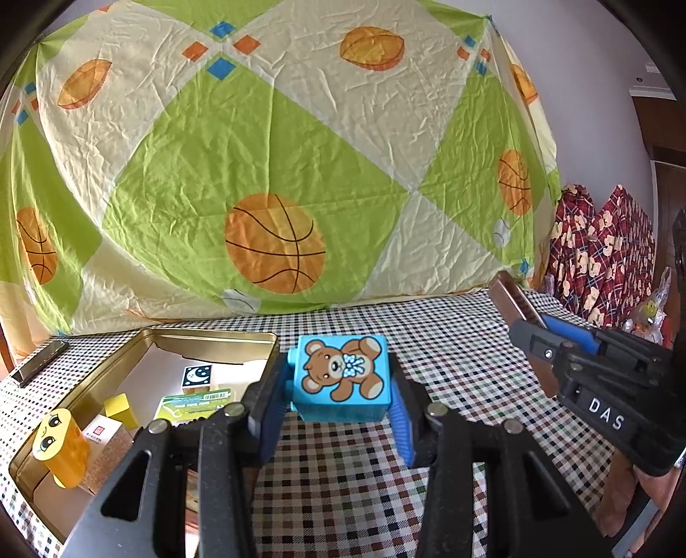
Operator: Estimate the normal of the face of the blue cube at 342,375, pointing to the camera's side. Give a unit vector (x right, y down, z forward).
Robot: [-0.03, -0.69, -0.72]
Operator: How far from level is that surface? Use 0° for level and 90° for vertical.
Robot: 30 deg.
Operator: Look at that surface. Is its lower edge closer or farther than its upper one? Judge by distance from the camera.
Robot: Closer.
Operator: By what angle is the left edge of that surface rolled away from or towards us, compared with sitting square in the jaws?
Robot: 4 deg away.
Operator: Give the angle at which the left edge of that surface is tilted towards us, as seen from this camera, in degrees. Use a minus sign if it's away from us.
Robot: -2
